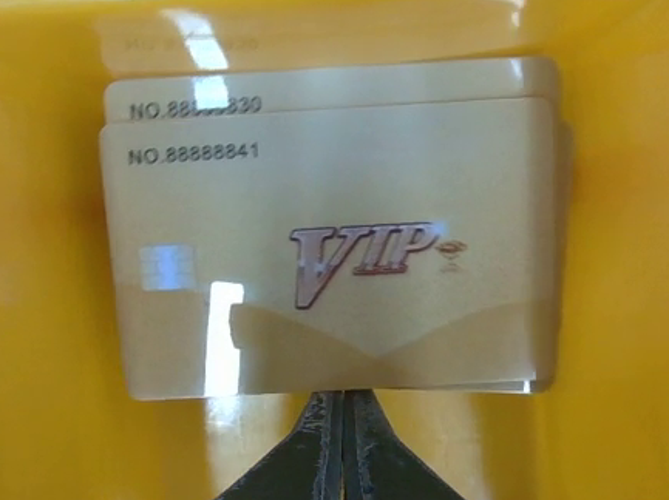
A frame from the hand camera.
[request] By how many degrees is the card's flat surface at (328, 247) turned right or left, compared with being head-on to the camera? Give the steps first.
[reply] Normal (right, down, forward): (-0.09, 0.07, -0.99)
Result: left by 5 degrees
